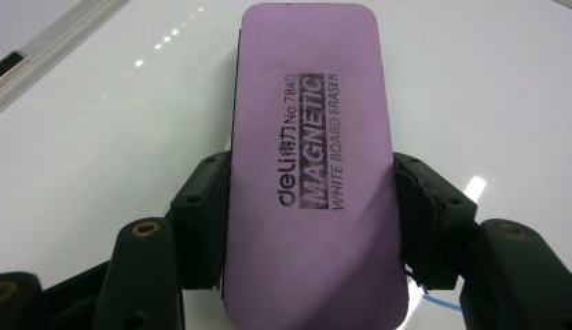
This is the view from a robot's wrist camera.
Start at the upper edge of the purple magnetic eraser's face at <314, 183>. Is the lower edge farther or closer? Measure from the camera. Closer.
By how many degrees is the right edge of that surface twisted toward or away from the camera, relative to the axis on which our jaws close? 0 deg.
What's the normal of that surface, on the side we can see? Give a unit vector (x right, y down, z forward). [0.02, -0.30, -0.95]
